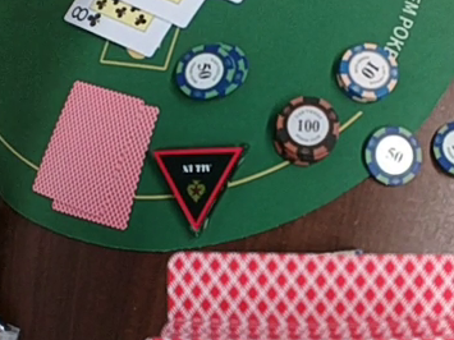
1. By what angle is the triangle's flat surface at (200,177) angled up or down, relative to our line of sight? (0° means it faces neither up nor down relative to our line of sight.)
Up by 9 degrees.
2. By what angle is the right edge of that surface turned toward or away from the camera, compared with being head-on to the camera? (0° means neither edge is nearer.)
Toward the camera by 13 degrees.
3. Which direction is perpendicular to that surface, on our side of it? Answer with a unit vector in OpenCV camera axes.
(-0.16, -0.16, -0.97)
